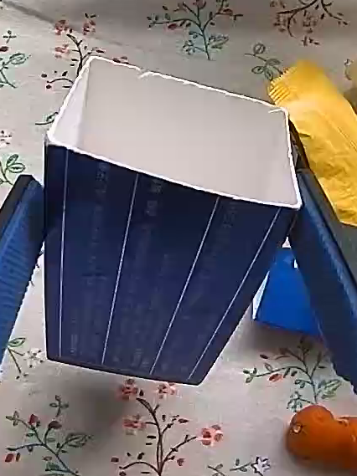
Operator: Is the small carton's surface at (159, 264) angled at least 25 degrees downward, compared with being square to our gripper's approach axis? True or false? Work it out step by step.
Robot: Normal (right, down, forward): (-0.08, 0.74, -0.66)
Fingers: (-0.03, -0.58, 0.82)
Result: false
